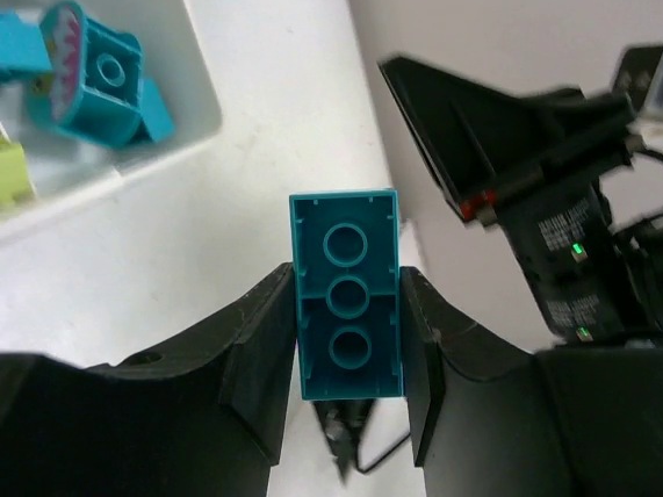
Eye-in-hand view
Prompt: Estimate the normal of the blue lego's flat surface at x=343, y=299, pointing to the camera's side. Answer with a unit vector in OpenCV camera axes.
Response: x=-0.11, y=0.02, z=-0.99

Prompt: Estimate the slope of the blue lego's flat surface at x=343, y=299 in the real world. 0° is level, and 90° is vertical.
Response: 69 degrees

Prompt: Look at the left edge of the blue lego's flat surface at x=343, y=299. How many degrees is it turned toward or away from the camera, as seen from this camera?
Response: 5 degrees away

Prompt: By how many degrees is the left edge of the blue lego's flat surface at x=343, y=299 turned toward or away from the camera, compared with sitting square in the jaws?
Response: 1 degree away

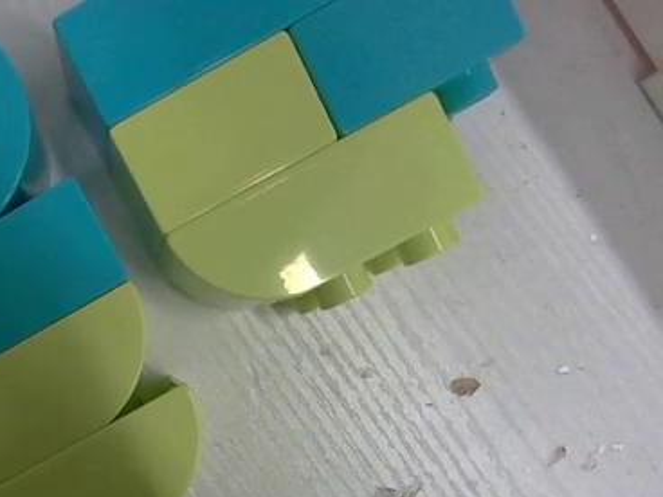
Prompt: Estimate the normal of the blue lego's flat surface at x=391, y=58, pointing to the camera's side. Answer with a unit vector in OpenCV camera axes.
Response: x=0.25, y=-0.11, z=-0.96

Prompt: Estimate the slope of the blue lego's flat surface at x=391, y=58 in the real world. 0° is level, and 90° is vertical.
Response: 1 degree

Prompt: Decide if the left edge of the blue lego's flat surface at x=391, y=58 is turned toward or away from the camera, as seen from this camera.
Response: toward

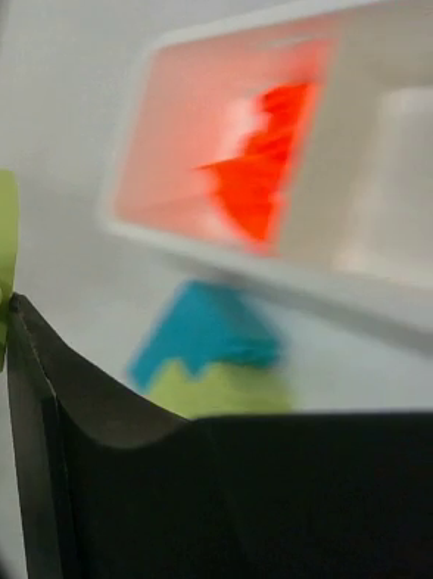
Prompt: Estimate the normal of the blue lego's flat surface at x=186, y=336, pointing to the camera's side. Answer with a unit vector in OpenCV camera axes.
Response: x=-0.72, y=-0.15, z=-0.68

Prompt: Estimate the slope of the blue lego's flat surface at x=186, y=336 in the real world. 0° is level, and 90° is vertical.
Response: 0 degrees

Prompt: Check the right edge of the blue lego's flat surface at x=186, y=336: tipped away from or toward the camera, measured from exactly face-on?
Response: toward

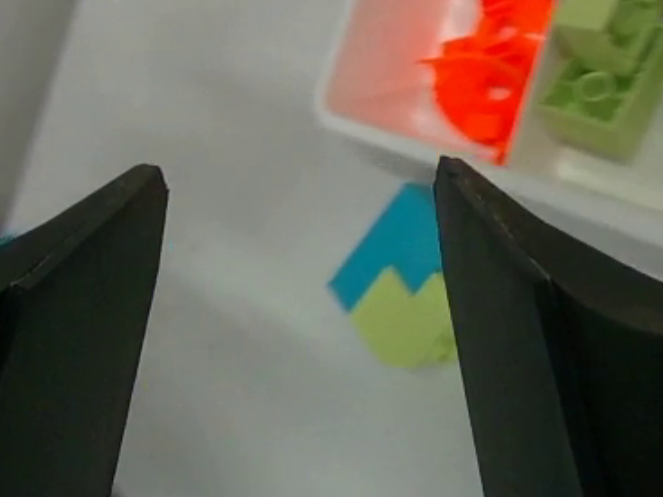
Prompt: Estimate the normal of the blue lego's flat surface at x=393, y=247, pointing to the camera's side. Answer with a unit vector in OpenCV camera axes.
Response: x=-0.68, y=-0.09, z=-0.72

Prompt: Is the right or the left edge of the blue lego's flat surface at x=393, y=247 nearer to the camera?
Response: right

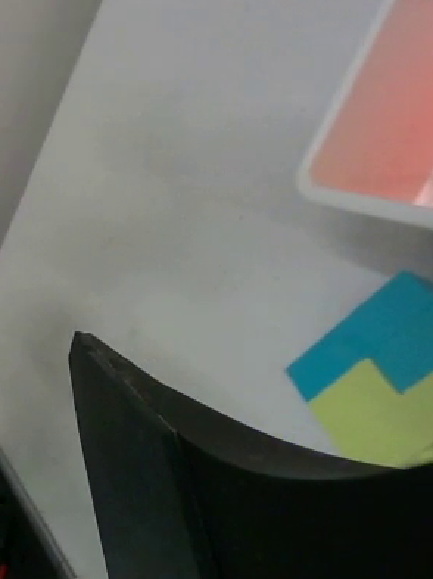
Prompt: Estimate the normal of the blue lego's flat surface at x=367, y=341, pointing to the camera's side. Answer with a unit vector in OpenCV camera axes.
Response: x=-0.69, y=-0.29, z=-0.66

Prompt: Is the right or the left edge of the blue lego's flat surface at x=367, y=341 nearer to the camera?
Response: right

